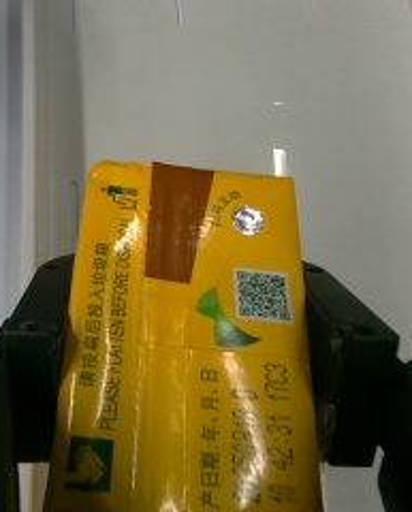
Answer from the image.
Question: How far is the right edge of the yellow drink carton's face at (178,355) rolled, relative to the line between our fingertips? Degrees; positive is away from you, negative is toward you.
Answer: 0

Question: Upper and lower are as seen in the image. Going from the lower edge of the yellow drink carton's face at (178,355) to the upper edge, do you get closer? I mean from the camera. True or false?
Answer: false

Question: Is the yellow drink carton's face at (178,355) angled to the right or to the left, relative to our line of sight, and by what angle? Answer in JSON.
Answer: {"direction": "right", "degrees": 6}

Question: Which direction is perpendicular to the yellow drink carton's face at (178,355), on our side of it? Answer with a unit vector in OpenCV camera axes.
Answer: [0.16, -0.35, -0.92]

